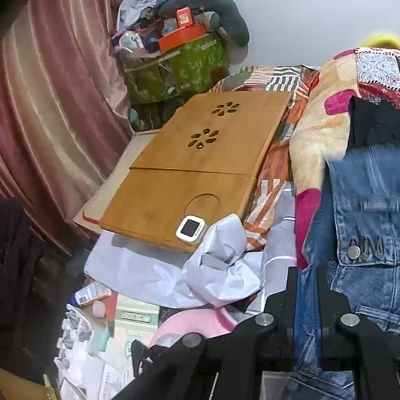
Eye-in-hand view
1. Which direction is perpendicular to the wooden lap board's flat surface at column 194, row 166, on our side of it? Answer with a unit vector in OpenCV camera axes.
[-0.35, -0.62, -0.71]
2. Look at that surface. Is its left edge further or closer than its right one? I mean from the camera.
Further
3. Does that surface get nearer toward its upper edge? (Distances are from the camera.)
No
